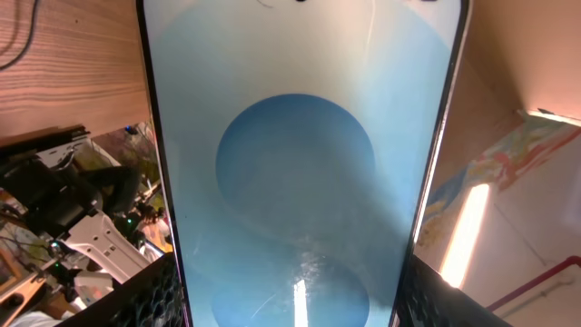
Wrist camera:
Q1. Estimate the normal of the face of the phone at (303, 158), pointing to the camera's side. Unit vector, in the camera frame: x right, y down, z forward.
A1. x=-0.02, y=0.37, z=-0.93

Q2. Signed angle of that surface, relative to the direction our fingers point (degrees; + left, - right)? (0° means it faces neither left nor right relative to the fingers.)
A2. 1

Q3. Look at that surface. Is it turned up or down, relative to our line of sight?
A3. Down.

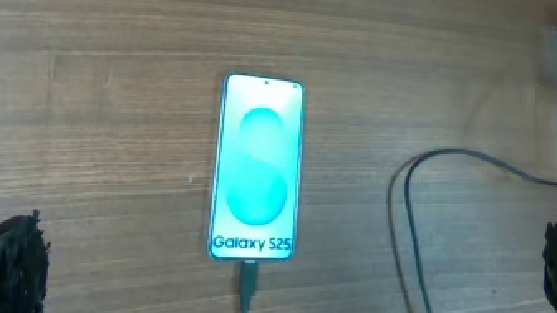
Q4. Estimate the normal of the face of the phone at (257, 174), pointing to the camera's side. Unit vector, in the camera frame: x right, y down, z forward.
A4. x=0.34, y=-0.05, z=-0.94

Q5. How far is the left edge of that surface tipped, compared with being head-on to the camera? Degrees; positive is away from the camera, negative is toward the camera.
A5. -18

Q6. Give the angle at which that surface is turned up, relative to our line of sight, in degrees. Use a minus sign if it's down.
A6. 1

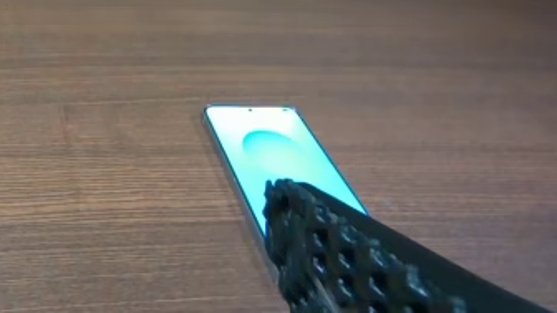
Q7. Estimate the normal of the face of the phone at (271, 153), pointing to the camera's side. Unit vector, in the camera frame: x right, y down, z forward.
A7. x=0.29, y=-0.70, z=-0.65

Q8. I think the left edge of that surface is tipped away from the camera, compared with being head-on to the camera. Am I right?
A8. Nope.

